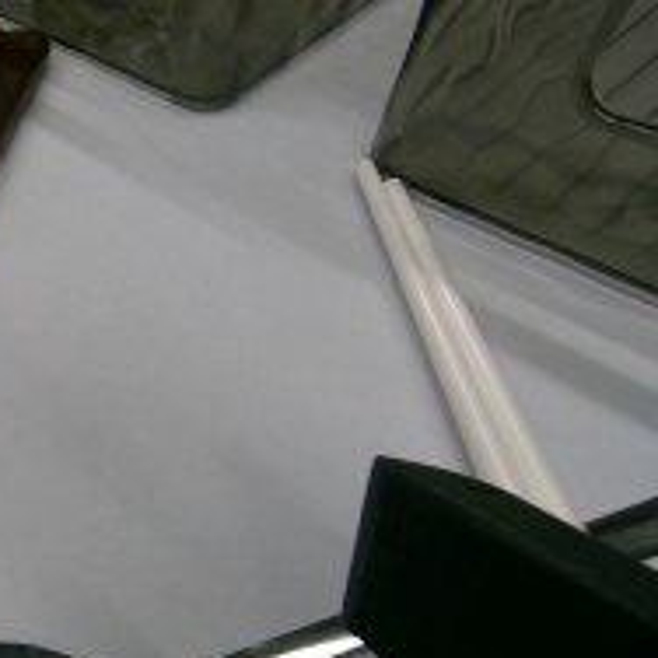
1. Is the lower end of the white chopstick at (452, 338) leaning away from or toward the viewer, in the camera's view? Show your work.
Ends: lower (541, 531); upper (368, 159)
Axis, upper to lower (right, down, forward): x=0.25, y=0.76, z=-0.60
Result: toward
